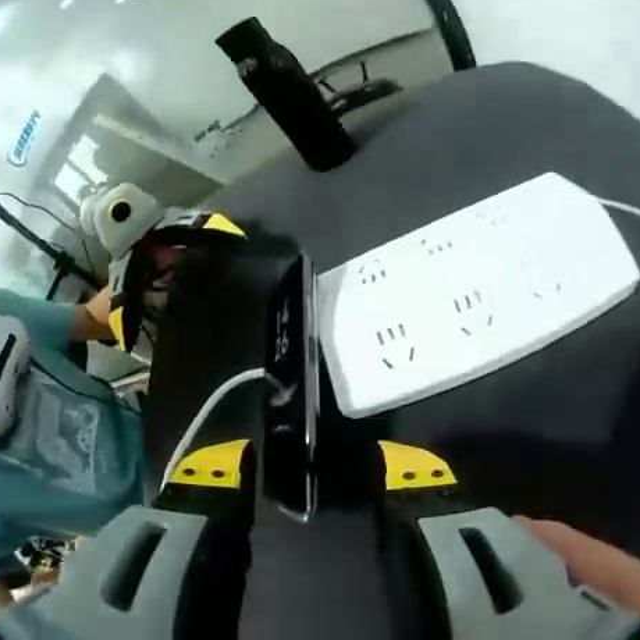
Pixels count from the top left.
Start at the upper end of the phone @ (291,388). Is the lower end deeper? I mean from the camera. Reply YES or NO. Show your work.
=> Ends: lower (288,520); upper (297,253)
Axis, upper to lower (right, down, forward): x=0.00, y=0.90, z=-0.43
Result: NO
